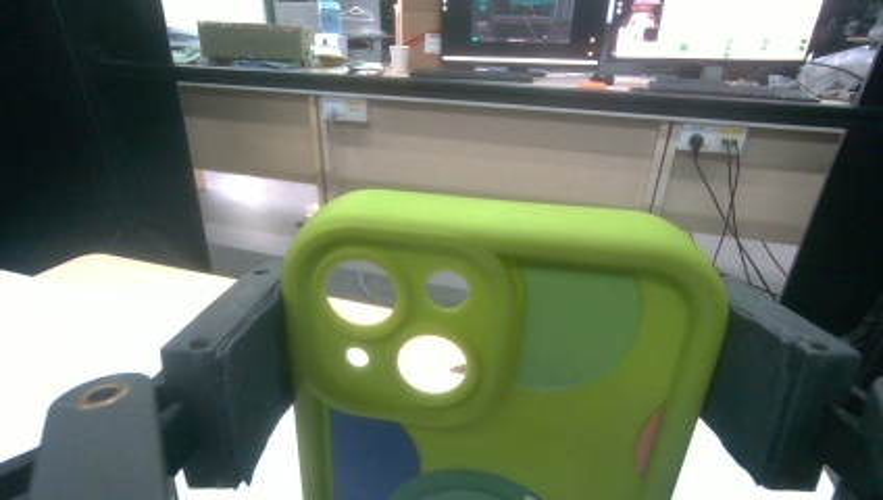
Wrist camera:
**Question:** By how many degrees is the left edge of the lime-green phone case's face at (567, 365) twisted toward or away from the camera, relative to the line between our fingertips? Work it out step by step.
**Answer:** Normal (right, down, forward): x=-0.10, y=0.30, z=-0.95
Line between the fingertips: x=1.00, y=0.01, z=0.01
Result: 6 degrees away.

